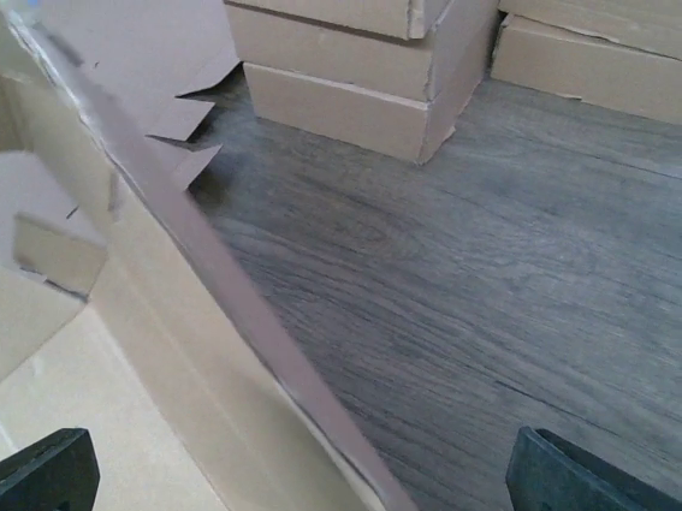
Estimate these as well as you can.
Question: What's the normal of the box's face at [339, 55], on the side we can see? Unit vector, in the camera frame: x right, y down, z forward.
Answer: [-0.43, 0.79, -0.43]

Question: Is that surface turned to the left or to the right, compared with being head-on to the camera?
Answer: to the left

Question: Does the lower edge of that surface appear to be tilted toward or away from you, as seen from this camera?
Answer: away from me

